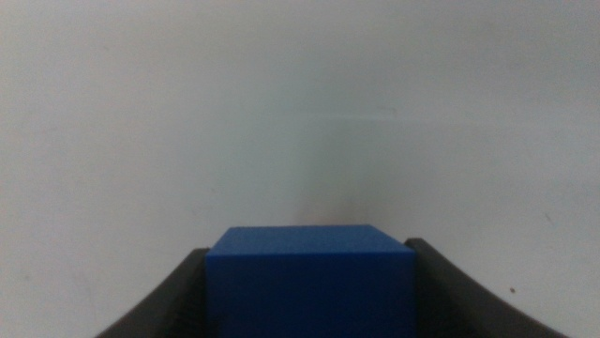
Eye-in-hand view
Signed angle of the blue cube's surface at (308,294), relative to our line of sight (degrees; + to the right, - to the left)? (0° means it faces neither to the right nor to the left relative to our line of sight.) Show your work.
Normal (right, down, forward): (0.08, -0.08, -0.99)
Result: 6
